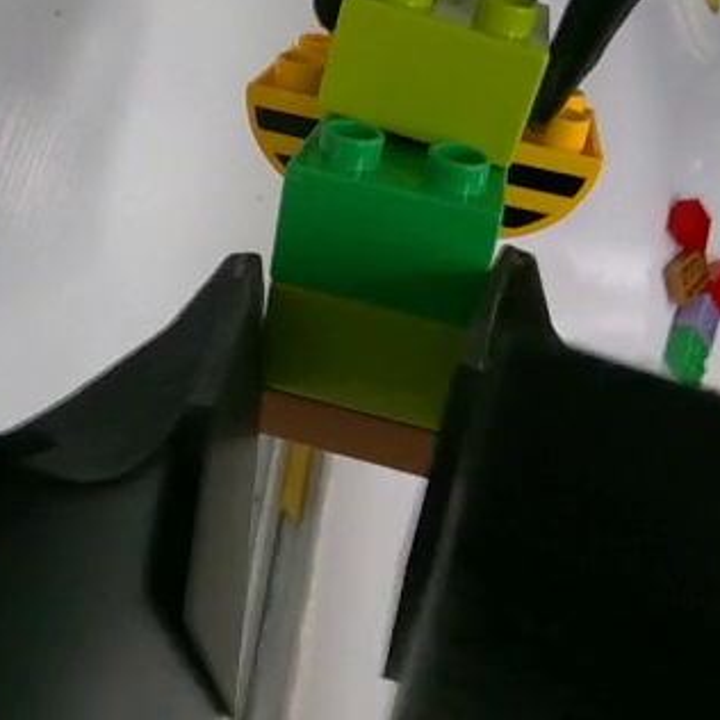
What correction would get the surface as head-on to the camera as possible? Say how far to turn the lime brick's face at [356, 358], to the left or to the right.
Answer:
Turn it right by 9°
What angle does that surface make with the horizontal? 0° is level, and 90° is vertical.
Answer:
59°
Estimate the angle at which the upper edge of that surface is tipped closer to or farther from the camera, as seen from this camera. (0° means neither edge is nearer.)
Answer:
Closer by 20°
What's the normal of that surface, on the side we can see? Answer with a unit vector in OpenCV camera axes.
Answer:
[-0.14, 0.33, -0.93]
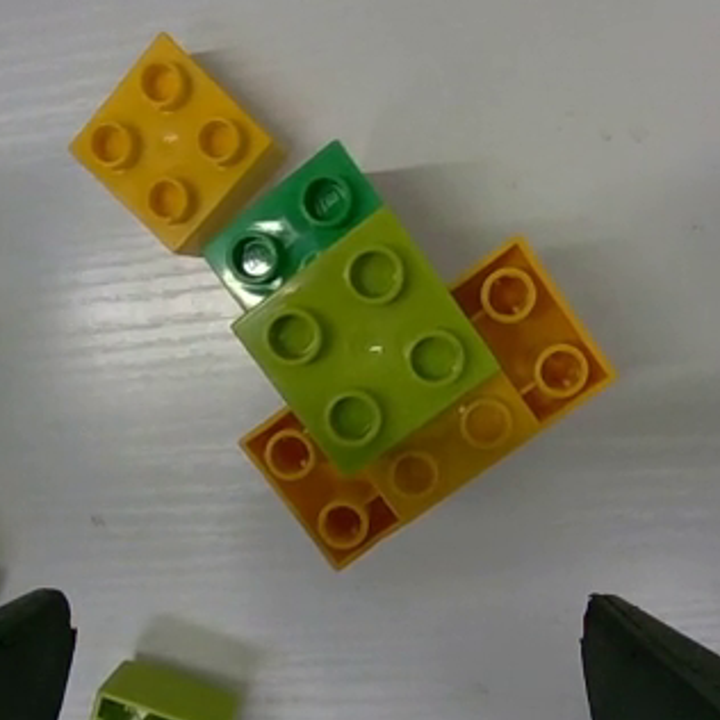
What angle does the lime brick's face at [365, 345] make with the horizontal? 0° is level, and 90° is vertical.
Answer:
2°
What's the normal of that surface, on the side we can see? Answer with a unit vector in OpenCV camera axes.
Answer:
[-0.06, 0.04, -1.00]
